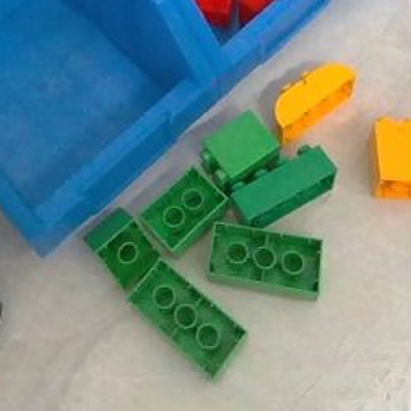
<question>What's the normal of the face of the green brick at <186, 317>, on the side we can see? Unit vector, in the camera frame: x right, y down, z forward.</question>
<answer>[-0.04, -0.30, -0.95]</answer>
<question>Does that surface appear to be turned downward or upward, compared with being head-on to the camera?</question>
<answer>up</answer>
